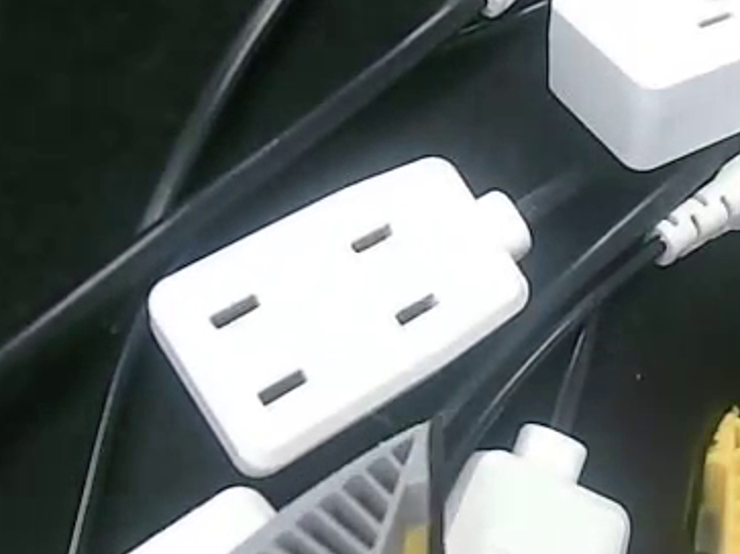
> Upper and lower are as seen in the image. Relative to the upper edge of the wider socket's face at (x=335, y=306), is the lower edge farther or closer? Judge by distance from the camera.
Closer
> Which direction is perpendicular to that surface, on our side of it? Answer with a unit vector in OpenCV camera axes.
(0.14, -0.28, -0.95)
